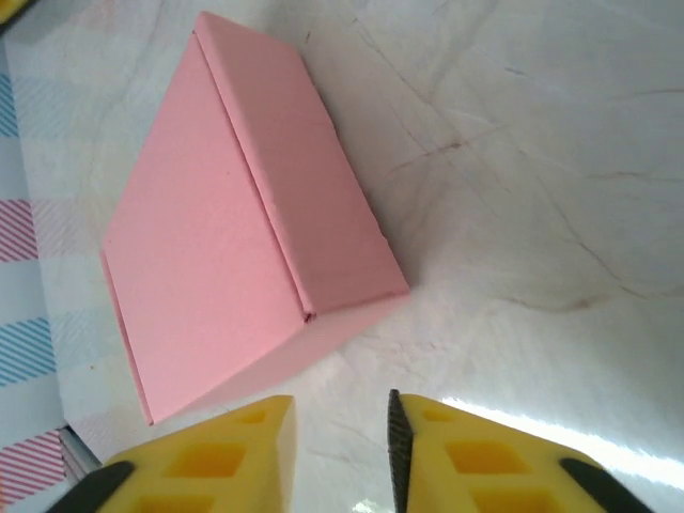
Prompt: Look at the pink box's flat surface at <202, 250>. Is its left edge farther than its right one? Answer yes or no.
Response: Yes.

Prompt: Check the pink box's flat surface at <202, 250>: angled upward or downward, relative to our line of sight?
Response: Down.

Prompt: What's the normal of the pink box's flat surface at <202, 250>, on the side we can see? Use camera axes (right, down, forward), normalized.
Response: x=-0.71, y=0.08, z=-0.70

